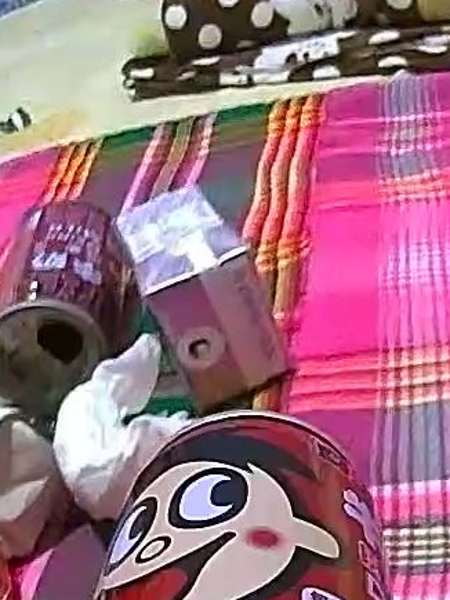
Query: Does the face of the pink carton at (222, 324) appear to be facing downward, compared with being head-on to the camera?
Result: Yes
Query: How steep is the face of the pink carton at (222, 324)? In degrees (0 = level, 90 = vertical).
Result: 88 degrees
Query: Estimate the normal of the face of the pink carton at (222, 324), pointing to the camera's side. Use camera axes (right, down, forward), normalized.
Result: (0.25, 0.41, -0.88)
